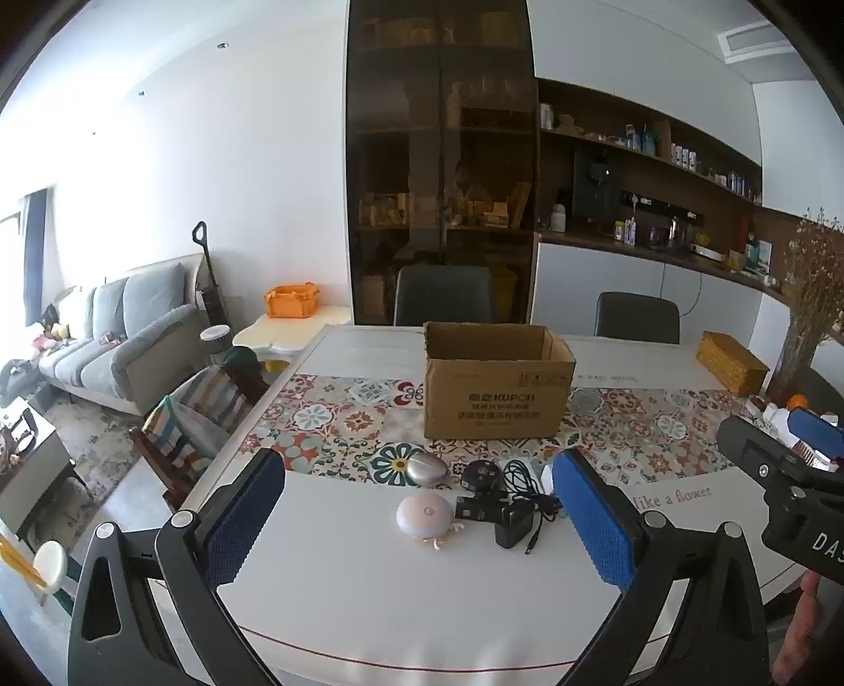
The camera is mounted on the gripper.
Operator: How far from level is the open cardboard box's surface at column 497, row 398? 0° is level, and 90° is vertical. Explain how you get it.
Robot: Normal (right, down, forward): [-0.04, 0.43, -0.90]
Up: [0.00, -0.90, -0.43]
Result: 90°.
